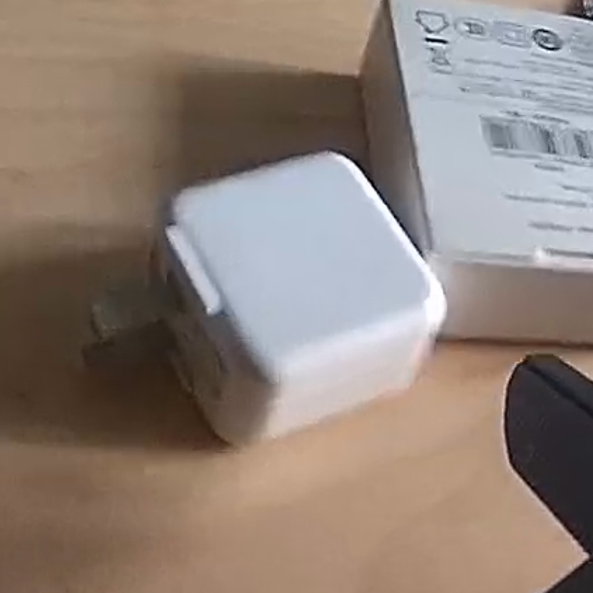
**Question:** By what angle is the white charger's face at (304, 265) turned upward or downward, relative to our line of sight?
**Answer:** up by 35°

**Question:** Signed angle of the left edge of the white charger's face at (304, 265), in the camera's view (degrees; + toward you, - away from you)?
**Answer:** 14

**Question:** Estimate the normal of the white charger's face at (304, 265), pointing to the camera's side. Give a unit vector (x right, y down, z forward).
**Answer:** x=0.19, y=-0.54, z=-0.82

